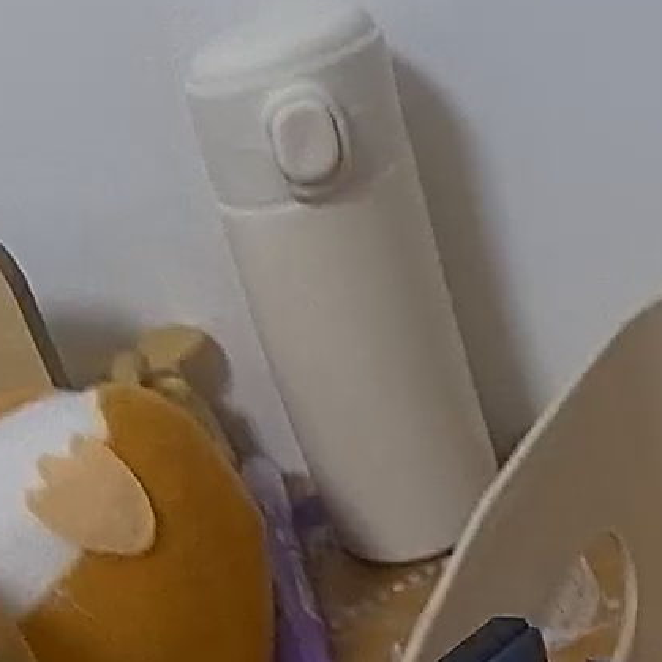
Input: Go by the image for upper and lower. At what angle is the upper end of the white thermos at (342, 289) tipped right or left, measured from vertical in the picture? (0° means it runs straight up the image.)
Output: 16° left
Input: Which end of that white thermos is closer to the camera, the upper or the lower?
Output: the upper end
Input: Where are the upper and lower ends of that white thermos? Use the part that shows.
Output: (275, 15) and (427, 560)
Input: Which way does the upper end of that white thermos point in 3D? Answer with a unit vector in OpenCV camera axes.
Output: x=-0.27, y=-0.85, z=-0.45
